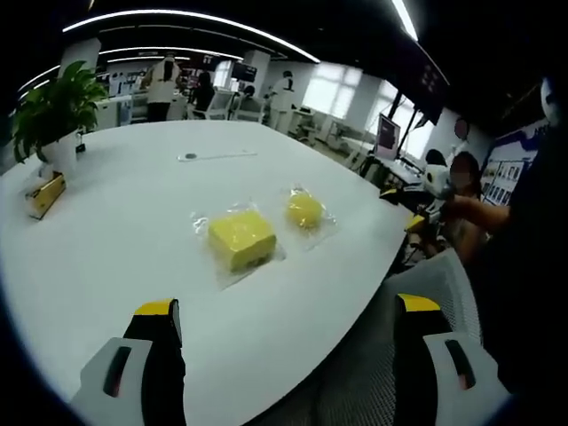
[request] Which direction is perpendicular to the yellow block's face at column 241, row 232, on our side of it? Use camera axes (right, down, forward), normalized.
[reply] x=0.25, y=-0.80, z=-0.54
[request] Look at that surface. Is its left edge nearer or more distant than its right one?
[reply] nearer
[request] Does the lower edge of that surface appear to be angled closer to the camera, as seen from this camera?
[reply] yes
